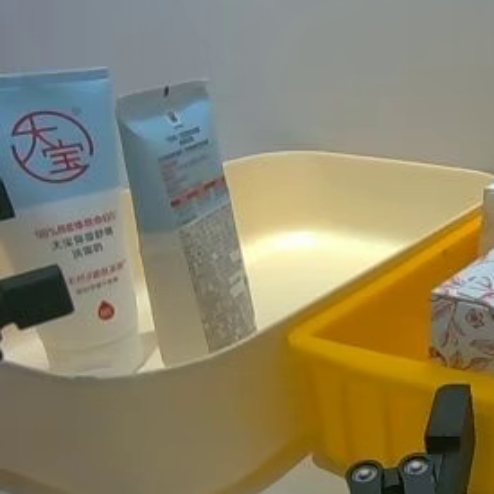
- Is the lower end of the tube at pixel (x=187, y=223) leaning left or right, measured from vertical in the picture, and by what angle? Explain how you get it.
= Ends: lower (x=208, y=358); upper (x=165, y=82)
Result: Right by 9°.
